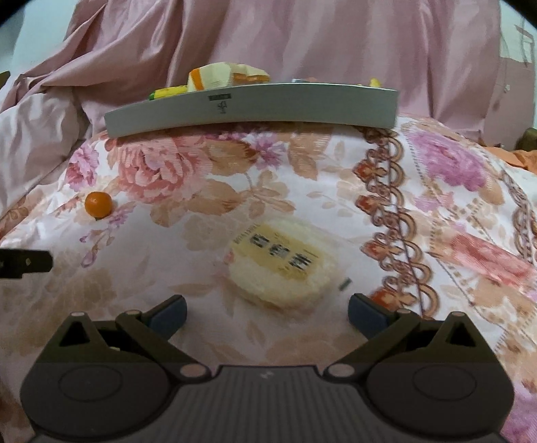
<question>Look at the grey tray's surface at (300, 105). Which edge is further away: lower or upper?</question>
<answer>the lower edge</answer>
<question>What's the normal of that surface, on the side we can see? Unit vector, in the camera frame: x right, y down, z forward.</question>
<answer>x=-0.24, y=0.66, z=-0.71</answer>
